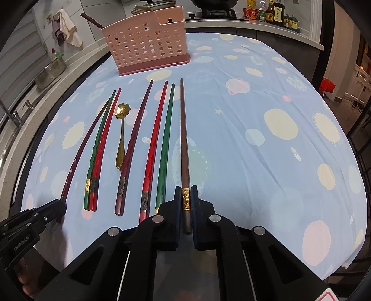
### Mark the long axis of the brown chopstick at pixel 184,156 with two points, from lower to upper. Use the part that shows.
188,234 and 181,78

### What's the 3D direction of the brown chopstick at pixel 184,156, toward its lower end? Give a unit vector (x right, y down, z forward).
[0.04, 0.81, -0.58]

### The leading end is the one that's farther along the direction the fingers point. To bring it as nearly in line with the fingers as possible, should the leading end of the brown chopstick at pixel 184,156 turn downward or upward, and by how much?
Turn it down by 42°

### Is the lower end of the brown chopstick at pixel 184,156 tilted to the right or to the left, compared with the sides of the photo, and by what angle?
Right by 2°

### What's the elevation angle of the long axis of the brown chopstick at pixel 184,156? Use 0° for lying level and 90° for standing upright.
2°

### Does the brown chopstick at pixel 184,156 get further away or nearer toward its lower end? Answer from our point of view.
Nearer

